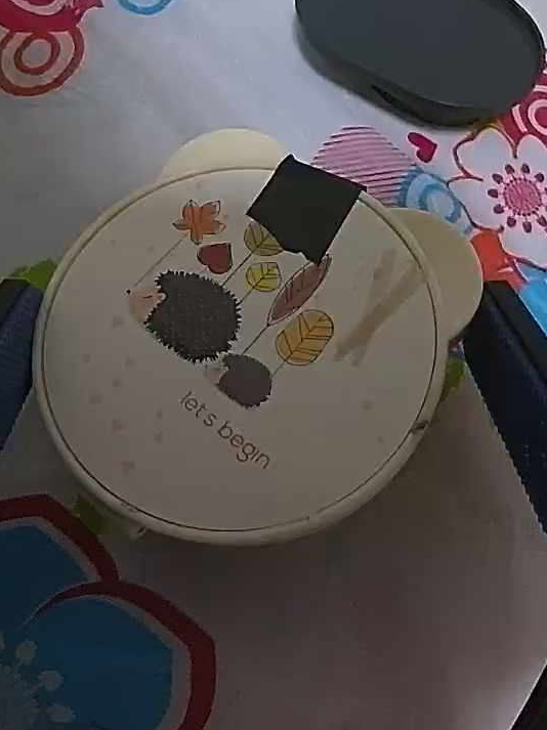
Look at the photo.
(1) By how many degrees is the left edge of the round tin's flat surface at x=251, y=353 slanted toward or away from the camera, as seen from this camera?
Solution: away from the camera by 8 degrees
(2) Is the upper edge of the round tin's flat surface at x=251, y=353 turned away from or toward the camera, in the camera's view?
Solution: away from the camera
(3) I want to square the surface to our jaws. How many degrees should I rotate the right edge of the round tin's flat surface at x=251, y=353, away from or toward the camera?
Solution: turn it away from the camera by 8 degrees
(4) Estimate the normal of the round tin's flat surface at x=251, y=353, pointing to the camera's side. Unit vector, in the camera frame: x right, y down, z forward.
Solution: (-0.10, -0.33, -0.94)
